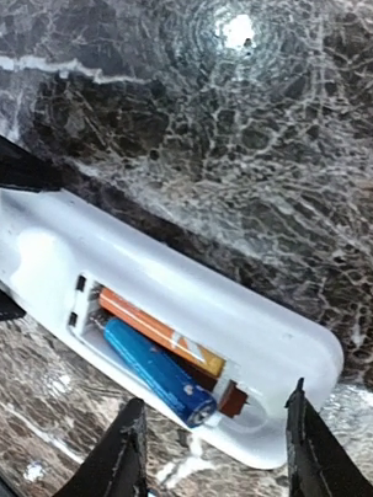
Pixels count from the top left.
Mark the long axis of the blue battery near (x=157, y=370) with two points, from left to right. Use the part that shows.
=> (x=108, y=321) and (x=208, y=417)
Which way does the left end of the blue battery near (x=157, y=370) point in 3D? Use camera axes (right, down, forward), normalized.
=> [-0.69, -0.52, 0.51]
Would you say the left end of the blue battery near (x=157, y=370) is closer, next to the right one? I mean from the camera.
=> No.
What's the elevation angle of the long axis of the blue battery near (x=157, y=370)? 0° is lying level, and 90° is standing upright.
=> 12°.
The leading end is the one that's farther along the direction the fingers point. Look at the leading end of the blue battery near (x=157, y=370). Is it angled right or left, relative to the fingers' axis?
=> Left.
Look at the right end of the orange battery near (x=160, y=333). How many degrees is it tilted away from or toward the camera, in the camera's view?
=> Toward by 20°.
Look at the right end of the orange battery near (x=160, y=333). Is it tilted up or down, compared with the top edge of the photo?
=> Down.
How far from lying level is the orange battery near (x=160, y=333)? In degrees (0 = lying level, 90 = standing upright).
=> 1°.
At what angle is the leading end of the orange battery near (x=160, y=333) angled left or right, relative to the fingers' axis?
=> Left by 60°.
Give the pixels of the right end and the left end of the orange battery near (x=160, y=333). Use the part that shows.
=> (x=222, y=369) and (x=99, y=294)
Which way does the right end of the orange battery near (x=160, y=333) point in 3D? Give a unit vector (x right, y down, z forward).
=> [0.82, 0.42, -0.38]
